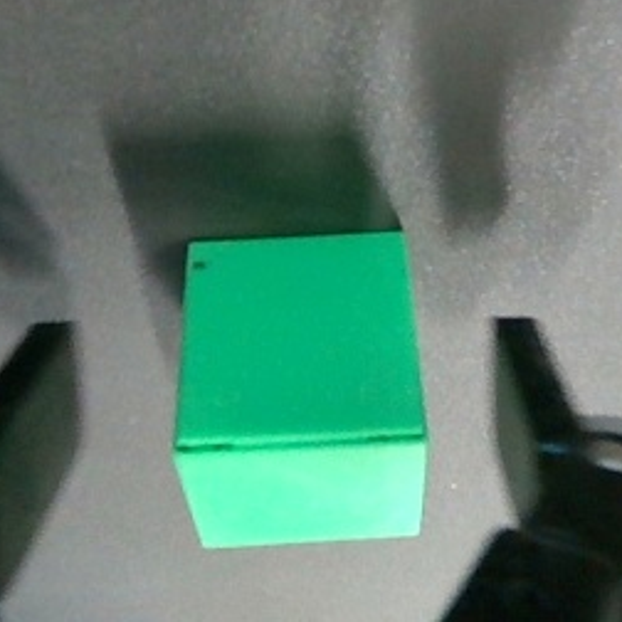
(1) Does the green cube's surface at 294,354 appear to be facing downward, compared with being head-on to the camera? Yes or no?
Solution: no
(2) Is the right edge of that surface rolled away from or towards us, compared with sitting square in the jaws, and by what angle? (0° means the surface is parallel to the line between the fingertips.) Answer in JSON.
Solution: {"direction": "towards", "degrees": 1}
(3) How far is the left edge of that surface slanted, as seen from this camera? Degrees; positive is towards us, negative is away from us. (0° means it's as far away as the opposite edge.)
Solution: -5
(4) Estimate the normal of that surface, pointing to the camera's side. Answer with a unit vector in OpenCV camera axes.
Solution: [-0.06, -0.50, -0.86]
